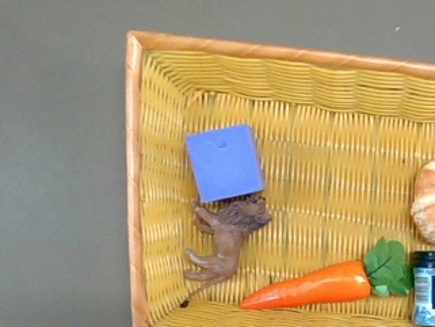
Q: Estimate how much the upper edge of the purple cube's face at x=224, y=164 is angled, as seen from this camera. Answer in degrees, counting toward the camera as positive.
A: -5
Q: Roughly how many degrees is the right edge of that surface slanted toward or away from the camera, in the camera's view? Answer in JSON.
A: {"direction": "toward", "degrees": 10}
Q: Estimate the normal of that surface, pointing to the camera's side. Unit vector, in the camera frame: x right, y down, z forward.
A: [-0.18, -0.09, -0.98]
